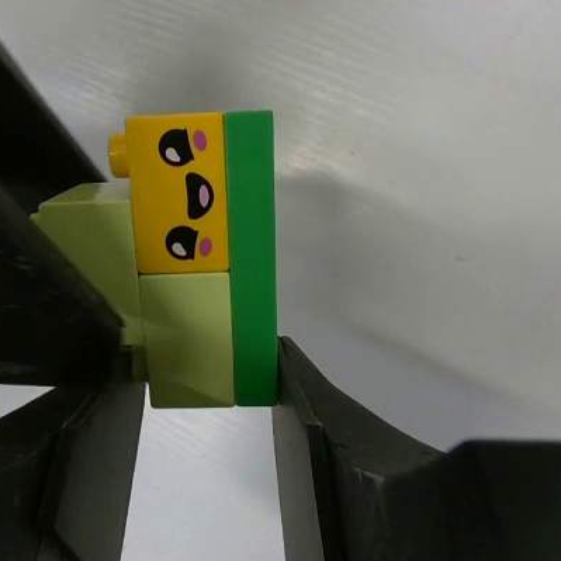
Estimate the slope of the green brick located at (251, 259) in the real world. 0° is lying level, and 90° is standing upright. 12 degrees
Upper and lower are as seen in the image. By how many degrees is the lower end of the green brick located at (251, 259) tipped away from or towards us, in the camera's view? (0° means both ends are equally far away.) away from us by 16 degrees
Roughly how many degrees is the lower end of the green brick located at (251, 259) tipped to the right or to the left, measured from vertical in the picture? to the right by 1 degree
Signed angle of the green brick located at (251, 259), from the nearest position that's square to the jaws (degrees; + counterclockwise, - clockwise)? 2
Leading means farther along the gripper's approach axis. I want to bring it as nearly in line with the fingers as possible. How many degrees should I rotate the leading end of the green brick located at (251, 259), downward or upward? turn it downward by 57 degrees
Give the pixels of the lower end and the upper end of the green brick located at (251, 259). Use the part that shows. (253, 405) and (249, 111)
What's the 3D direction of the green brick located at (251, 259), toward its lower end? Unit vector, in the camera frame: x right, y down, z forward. [0.00, 0.96, 0.29]
